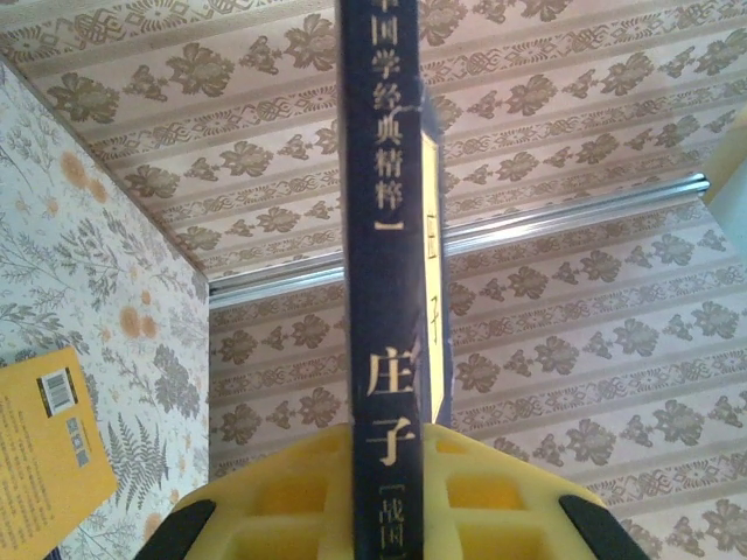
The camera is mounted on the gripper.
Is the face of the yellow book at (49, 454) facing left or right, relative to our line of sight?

right

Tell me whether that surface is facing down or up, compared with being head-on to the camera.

up

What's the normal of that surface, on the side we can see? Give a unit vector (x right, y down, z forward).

x=0.97, y=-0.25, z=-0.02

